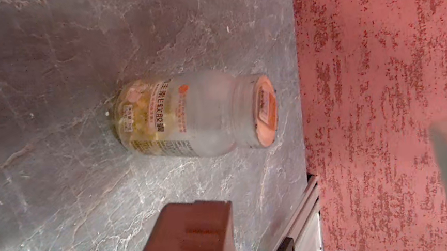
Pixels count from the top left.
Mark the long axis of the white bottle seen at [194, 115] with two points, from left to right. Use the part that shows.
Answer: [113, 118] and [277, 113]
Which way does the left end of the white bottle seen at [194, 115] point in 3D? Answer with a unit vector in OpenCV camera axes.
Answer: [-0.94, 0.01, 0.34]
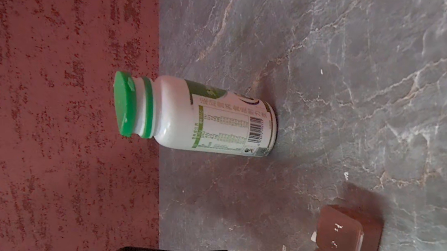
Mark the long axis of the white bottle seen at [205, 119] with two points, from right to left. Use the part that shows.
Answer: [276, 134] and [113, 101]
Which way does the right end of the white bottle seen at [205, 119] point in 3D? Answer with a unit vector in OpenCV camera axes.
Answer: [0.95, 0.13, 0.28]
